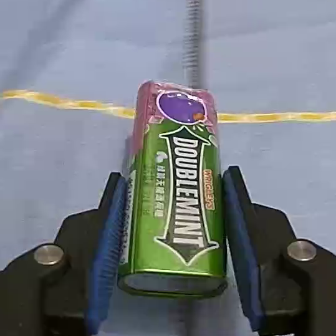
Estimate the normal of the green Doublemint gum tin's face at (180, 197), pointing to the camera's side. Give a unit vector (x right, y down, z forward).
[0.22, -0.52, -0.83]
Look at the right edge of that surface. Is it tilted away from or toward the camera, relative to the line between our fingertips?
away from the camera
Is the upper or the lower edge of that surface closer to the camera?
the lower edge
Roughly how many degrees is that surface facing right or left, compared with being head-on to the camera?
16° right
